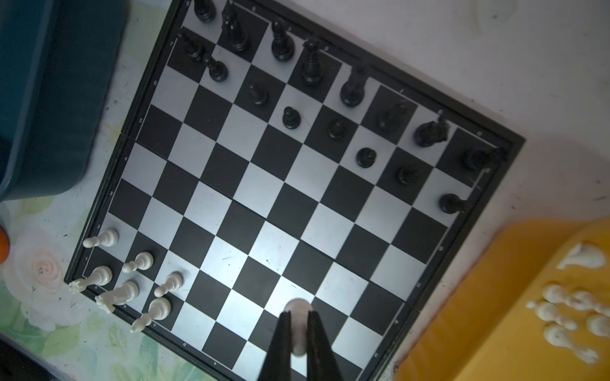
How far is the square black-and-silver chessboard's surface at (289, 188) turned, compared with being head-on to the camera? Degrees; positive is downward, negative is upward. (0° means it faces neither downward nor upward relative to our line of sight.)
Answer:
2
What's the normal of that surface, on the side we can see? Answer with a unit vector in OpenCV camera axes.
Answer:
x=-0.06, y=0.03, z=-1.00
